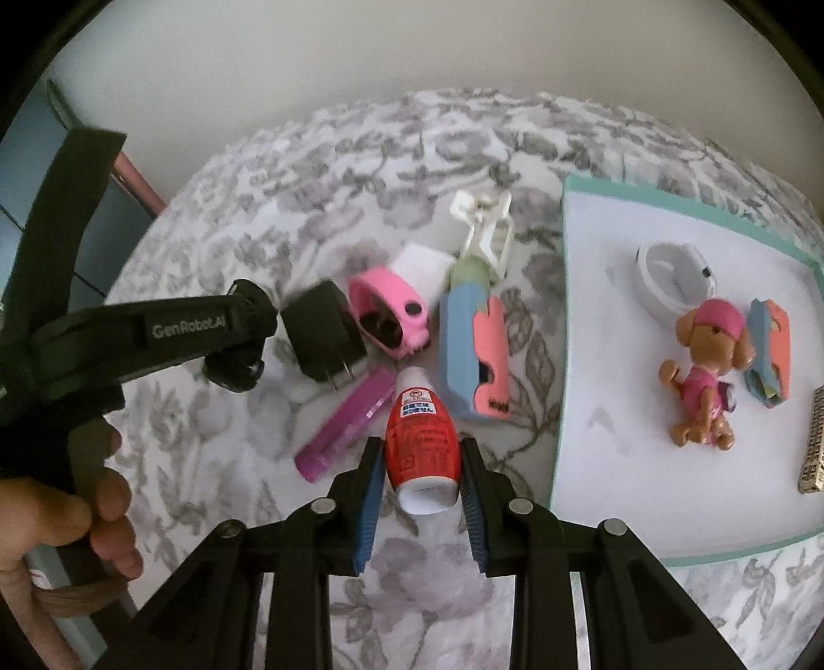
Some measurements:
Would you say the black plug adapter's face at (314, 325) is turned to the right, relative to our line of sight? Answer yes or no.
No.
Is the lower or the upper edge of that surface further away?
The upper edge.
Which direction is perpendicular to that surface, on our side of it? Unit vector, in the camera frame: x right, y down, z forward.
[-0.23, -0.40, -0.89]
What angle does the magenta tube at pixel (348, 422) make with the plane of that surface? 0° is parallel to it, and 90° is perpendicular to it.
2°.
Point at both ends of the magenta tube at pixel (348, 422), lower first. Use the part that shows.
(302, 476) and (394, 368)
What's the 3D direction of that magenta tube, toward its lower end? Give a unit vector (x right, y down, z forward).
[-0.65, 0.73, -0.20]
